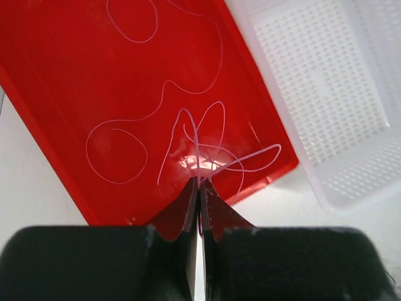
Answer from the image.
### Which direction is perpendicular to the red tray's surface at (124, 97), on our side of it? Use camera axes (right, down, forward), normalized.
x=0.12, y=0.06, z=-0.99

